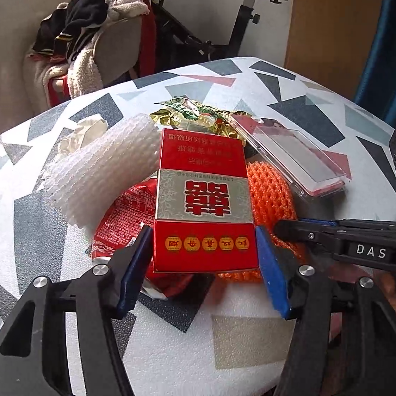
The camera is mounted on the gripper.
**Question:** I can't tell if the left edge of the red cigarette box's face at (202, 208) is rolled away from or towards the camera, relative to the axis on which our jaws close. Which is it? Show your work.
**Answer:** Normal (right, down, forward): [0.24, -0.41, -0.88]
Line between the fingertips: [1.00, 0.01, -0.01]
Result: towards the camera

